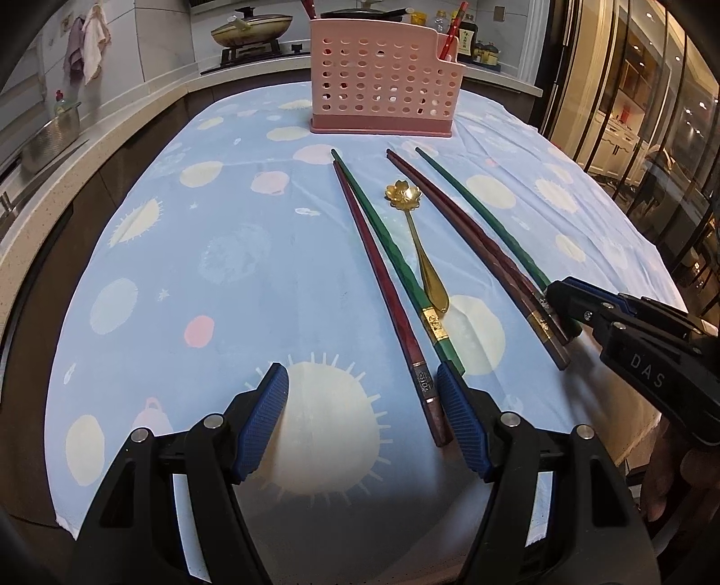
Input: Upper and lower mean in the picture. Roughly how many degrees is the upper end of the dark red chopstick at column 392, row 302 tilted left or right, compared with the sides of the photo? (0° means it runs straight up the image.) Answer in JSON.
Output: {"direction": "left", "degrees": 22}
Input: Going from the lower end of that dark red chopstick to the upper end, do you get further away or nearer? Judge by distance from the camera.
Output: further away
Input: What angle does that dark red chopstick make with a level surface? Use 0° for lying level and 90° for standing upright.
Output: 0 degrees
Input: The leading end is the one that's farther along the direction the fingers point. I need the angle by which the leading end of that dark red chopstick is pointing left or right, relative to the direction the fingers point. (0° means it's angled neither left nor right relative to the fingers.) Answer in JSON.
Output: {"direction": "left", "degrees": 18}
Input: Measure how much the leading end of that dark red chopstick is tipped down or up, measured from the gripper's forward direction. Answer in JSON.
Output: {"direction": "up", "degrees": 38}
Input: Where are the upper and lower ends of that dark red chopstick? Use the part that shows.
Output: column 334, row 161 and column 446, row 445
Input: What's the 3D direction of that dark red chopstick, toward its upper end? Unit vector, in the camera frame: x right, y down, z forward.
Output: x=-0.25, y=-0.78, z=0.57
